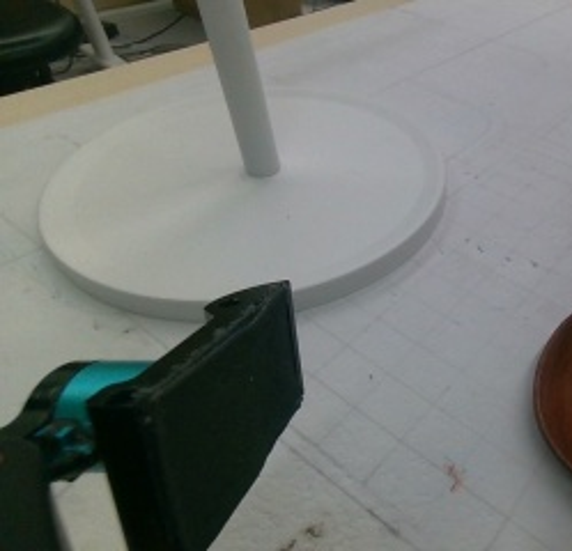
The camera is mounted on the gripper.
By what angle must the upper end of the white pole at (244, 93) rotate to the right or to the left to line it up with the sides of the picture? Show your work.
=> Ends: upper (221, 0); lower (264, 176)
Result: Turn it to the right by 14 degrees.
